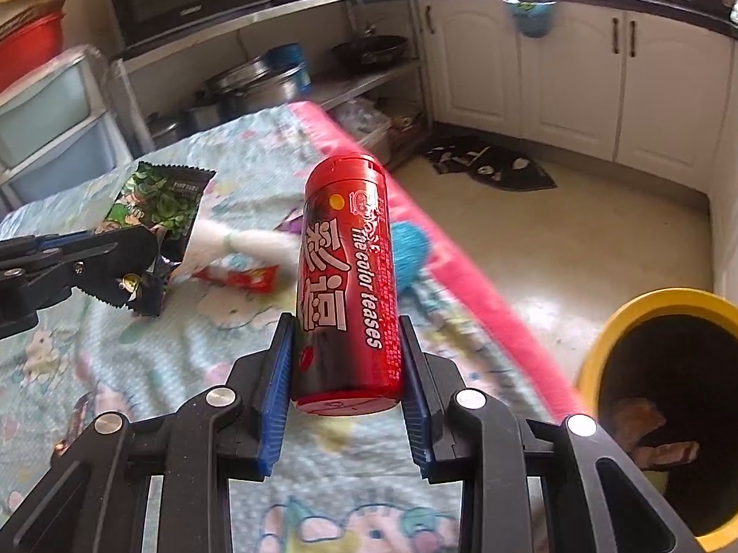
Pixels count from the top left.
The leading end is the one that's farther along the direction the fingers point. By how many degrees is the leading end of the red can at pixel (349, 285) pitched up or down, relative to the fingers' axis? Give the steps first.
Ends: upper (349, 153); lower (348, 416)
Axis, lower to upper (right, down, forward): x=-0.03, y=-0.85, z=0.52
Fingers: x=-0.06, y=-0.36, z=0.93
Result: up by 37°
